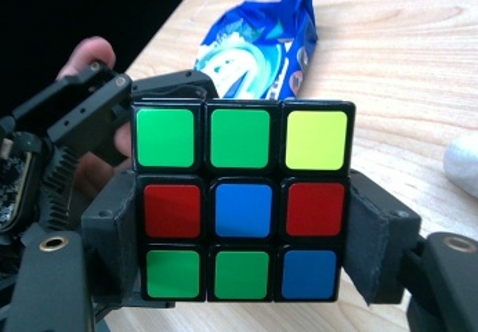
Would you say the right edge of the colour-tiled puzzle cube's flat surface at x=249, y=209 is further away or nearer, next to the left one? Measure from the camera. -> further away
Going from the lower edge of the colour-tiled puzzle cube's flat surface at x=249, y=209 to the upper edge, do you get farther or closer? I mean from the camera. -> closer
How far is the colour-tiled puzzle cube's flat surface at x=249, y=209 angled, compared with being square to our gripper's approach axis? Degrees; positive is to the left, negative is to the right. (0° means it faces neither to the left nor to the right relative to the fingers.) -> -2
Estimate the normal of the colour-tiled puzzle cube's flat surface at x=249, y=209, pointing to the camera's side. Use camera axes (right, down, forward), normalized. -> x=0.13, y=0.15, z=-0.98
